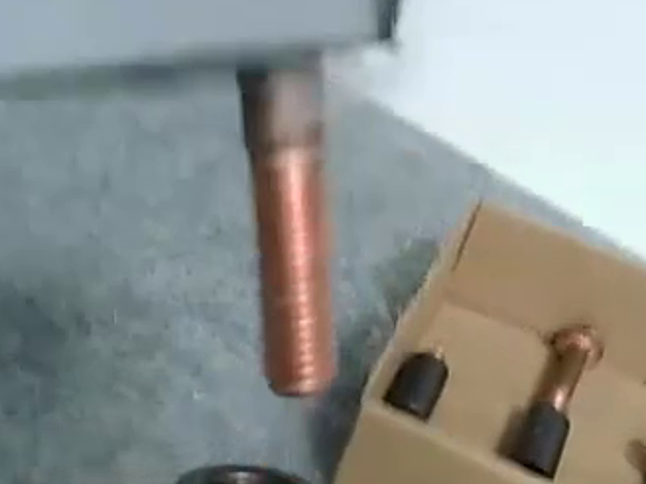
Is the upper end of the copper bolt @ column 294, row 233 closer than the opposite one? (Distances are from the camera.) Yes.
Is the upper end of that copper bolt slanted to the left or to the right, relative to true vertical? Left.
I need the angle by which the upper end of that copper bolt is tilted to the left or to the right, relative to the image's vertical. Left by 3 degrees.
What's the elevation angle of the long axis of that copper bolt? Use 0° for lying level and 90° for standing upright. 61 degrees.
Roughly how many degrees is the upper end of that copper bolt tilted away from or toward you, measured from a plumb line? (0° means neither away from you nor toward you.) Away by 24 degrees.
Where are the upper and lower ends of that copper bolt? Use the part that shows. column 284, row 63 and column 303, row 395
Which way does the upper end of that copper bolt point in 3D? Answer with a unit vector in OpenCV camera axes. [-0.05, -0.99, -0.16]
